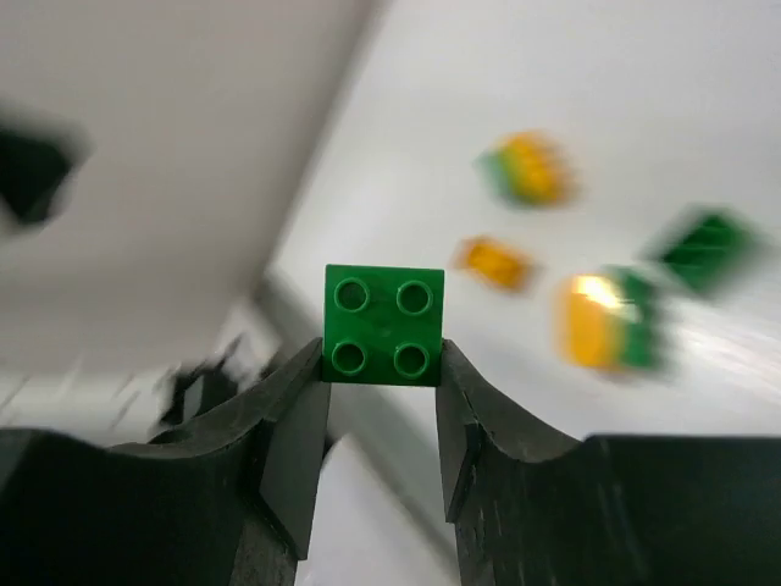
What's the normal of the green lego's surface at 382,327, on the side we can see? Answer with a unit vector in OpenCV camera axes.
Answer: [-0.07, -0.09, -0.99]
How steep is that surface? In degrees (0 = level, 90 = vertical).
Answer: 48°
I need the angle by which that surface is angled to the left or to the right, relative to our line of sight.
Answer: 5° left
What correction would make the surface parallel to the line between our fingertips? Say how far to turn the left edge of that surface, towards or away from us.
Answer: turn it 2° towards us
